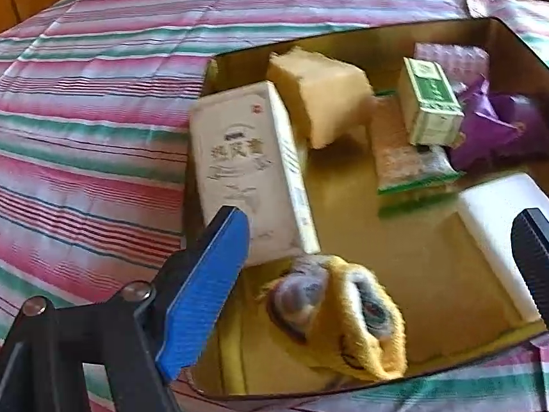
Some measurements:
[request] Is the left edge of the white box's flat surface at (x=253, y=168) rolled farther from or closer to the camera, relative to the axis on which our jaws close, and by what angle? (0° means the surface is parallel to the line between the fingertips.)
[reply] 3° closer to the camera
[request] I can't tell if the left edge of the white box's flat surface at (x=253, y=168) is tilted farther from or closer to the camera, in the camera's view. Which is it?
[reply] farther from the camera
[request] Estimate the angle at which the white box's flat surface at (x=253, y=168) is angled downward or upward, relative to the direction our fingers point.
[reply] 37° upward
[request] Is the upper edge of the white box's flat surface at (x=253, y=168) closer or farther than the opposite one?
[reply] farther
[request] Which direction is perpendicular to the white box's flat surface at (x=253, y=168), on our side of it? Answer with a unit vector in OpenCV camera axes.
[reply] [-0.18, -0.11, -0.98]
